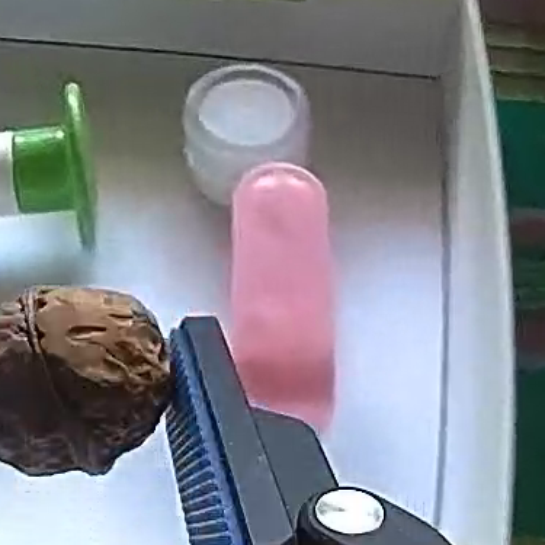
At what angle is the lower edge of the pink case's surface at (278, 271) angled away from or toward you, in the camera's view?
28° toward
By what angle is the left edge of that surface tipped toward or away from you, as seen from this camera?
3° toward
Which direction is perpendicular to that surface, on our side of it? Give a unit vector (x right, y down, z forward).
[0.04, -0.47, -0.88]
